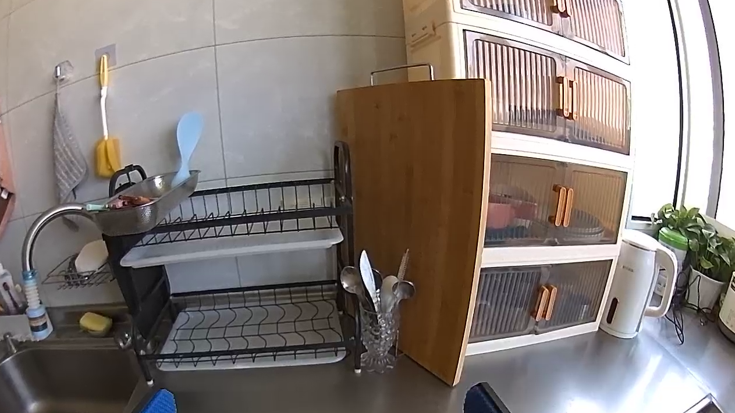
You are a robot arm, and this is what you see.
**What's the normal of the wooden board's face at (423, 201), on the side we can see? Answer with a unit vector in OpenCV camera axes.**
x=-0.78, y=0.14, z=-0.61

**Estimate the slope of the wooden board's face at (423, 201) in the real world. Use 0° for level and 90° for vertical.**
90 degrees

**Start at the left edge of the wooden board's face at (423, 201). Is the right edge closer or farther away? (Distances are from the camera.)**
closer

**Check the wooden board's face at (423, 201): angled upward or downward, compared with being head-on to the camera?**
down

